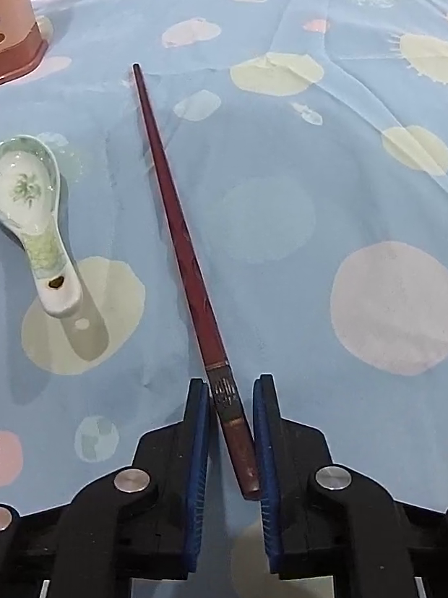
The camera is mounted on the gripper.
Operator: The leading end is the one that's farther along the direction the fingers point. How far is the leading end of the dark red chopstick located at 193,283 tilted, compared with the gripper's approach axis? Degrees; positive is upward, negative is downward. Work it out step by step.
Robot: Ends: upper 135,64; lower 257,500
Axis, lower to upper (right, down, forward): x=-0.26, y=-0.79, z=0.56
Fingers: x=0.02, y=-0.29, z=0.96
Result: 38
